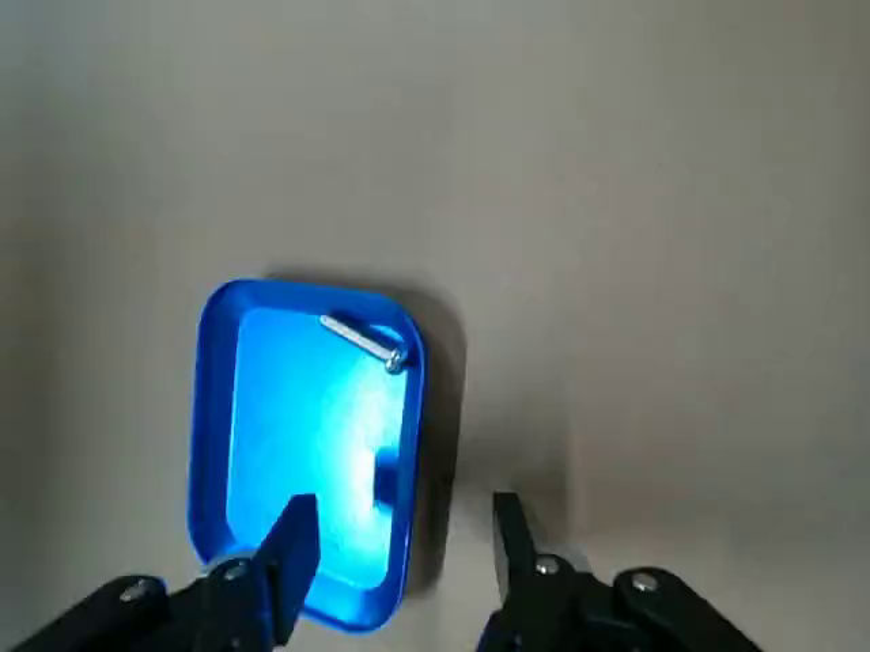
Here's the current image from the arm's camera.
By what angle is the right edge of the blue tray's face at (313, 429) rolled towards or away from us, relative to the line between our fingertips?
23° towards
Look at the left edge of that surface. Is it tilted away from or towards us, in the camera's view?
away
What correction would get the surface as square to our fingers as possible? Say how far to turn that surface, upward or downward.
turn it 5° down
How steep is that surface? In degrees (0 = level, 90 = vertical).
1°
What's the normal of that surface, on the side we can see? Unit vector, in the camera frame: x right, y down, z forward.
x=-0.41, y=0.03, z=-0.91
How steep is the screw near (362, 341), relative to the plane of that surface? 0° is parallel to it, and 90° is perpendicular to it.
3°
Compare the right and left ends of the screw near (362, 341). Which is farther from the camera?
left
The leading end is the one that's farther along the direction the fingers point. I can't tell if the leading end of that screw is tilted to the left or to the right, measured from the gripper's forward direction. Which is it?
left
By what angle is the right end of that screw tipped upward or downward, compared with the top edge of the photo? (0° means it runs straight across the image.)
30° down
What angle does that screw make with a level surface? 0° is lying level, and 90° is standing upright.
2°
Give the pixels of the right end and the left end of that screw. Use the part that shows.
(404, 365) and (320, 316)
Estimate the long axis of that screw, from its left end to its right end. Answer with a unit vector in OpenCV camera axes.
x=0.84, y=0.45, z=-0.31
